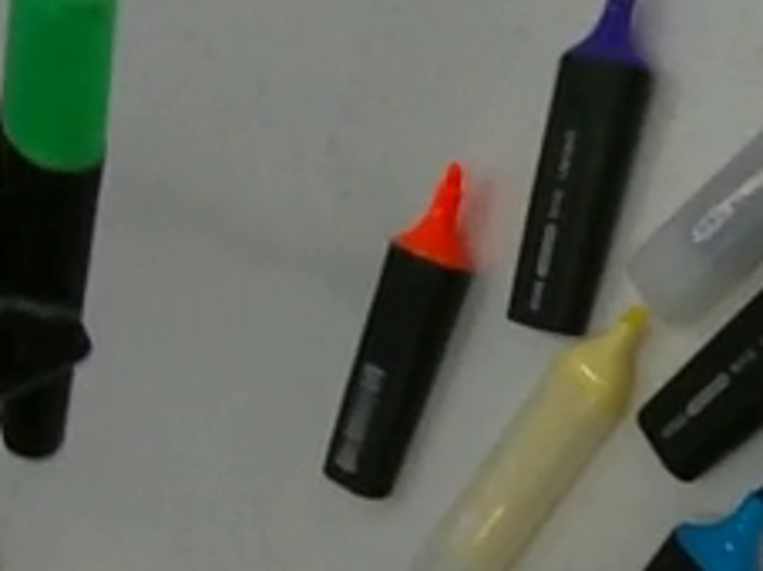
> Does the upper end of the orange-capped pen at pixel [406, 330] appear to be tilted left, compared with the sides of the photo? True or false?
false
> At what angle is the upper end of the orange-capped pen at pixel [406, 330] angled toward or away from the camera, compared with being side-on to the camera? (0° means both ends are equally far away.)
6 deg toward
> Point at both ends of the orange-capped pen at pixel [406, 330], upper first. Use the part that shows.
[460, 166] and [352, 492]
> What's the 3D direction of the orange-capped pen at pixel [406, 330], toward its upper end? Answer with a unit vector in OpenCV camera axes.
x=0.31, y=-0.95, z=-0.08
